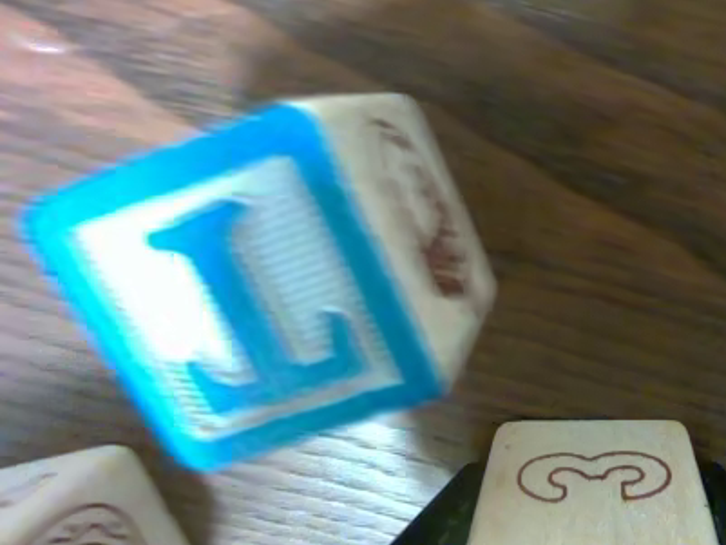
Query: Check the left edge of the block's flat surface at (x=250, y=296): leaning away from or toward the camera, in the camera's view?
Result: Away
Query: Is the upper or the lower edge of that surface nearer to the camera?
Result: Upper
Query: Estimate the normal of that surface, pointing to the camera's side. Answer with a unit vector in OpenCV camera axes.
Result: x=-0.34, y=0.30, z=-0.89
